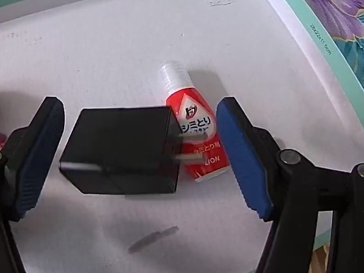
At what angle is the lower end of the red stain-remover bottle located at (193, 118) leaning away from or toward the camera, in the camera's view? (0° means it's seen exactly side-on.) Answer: Toward the camera by 20 degrees.
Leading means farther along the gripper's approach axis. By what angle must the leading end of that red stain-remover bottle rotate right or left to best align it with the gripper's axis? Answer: Turn it right by 20 degrees.
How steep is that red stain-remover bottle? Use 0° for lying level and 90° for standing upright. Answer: 5 degrees.
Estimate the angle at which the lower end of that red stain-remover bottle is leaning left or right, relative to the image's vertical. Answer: Right by 24 degrees.
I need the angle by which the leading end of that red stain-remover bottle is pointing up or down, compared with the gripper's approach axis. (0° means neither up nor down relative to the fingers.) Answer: Up by 32 degrees.
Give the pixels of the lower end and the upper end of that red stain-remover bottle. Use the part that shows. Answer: (218, 174) and (167, 62)
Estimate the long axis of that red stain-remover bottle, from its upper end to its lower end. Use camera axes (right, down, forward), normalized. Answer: [0.37, 0.88, -0.29]
